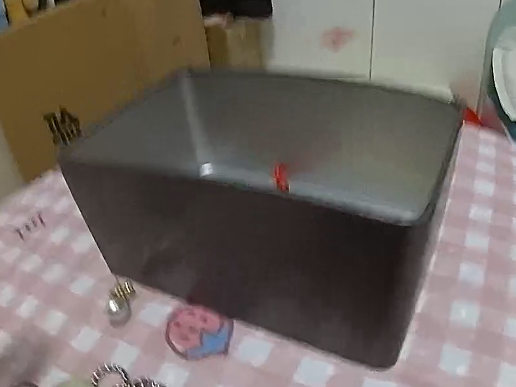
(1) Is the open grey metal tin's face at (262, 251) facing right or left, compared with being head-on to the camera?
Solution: left
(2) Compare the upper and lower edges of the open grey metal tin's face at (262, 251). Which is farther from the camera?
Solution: the lower edge
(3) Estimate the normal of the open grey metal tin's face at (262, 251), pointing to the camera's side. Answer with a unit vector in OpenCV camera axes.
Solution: x=-0.47, y=0.54, z=-0.70
